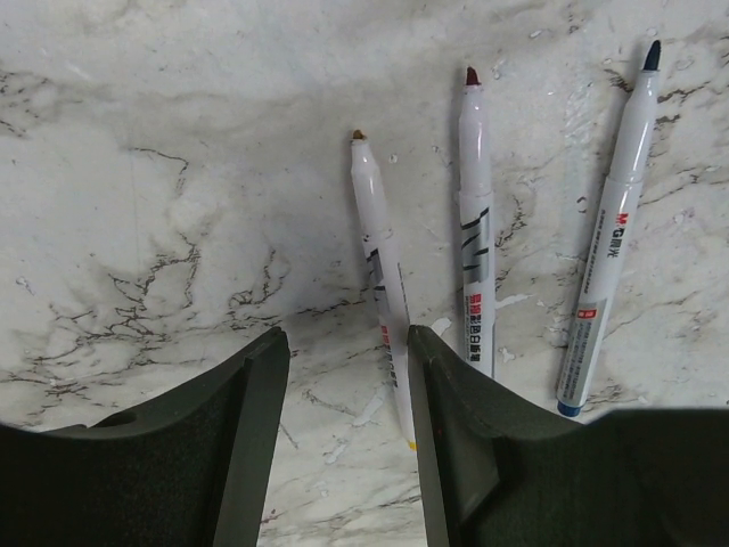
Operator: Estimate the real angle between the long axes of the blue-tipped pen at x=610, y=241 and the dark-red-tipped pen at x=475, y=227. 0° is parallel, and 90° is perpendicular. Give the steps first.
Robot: Ends: lower x=567, y=416; upper x=659, y=41
Axis, upper to lower (right, down, forward): [0.06, 0.86, 0.50]
Other ends: upper x=471, y=67; lower x=478, y=377
Other axis, lower to upper: [-0.14, -0.86, -0.49]
Result: 5°
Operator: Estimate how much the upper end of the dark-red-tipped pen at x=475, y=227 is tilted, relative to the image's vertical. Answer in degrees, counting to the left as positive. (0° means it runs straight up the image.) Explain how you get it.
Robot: Ends: upper x=471, y=67; lower x=478, y=377
Result: 1
